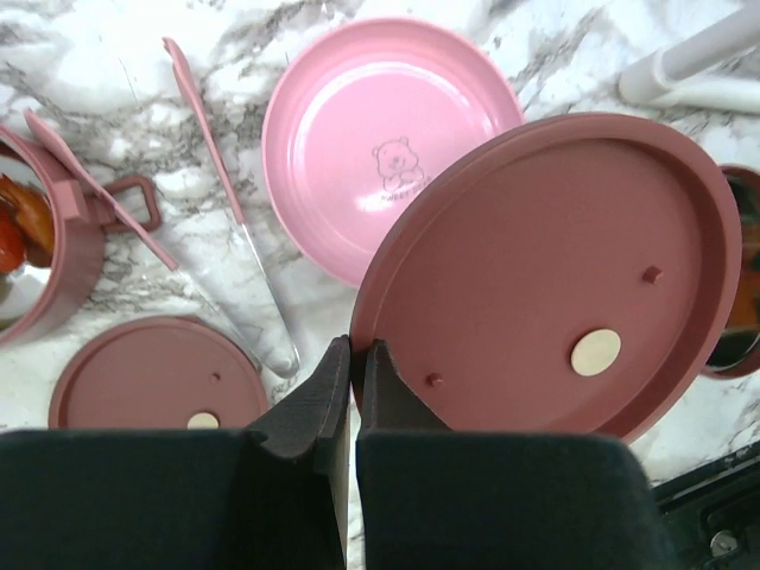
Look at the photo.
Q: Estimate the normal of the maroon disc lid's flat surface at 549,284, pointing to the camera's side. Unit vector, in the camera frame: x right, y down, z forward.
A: (0.22, 0.42, -0.88)
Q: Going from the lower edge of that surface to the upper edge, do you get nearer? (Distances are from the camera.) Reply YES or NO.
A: YES
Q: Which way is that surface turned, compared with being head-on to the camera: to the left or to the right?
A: to the right
